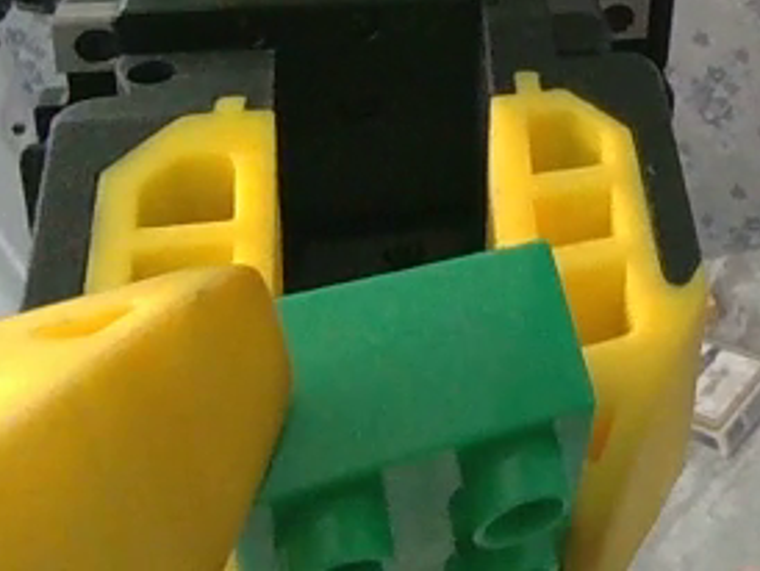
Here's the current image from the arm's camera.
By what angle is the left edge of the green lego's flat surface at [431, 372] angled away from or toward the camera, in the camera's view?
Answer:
1 degree away from the camera
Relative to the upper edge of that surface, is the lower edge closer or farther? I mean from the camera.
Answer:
closer
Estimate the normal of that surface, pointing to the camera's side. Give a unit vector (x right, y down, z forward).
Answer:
(-0.04, -0.53, -0.85)
